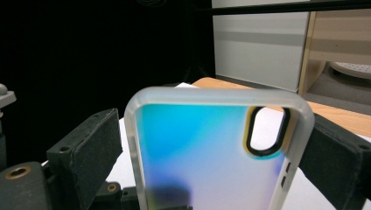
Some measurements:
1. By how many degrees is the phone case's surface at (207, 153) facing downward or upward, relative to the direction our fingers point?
down by 8 degrees
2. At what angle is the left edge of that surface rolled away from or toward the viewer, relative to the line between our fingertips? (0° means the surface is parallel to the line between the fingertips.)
0 degrees
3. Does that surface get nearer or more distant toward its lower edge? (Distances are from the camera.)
more distant
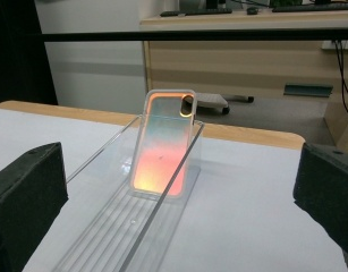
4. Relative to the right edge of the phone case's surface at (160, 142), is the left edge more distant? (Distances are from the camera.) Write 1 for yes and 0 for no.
1
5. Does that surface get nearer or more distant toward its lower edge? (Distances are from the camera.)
nearer
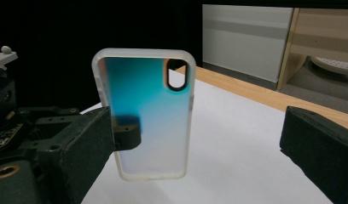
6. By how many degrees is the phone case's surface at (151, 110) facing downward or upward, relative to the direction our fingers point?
down by 16 degrees
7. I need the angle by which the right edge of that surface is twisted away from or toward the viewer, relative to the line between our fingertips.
away by 1 degree
